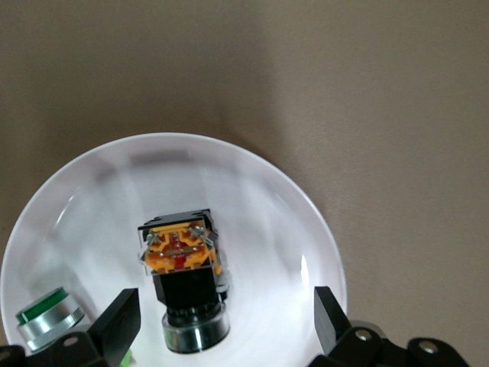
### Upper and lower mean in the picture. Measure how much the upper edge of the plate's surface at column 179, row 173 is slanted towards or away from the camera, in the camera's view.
towards by 7°

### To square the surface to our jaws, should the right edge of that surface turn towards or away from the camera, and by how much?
0°

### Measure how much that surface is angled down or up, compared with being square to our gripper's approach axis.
down by 3°

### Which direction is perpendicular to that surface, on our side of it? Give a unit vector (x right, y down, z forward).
(0.00, 0.16, -0.99)

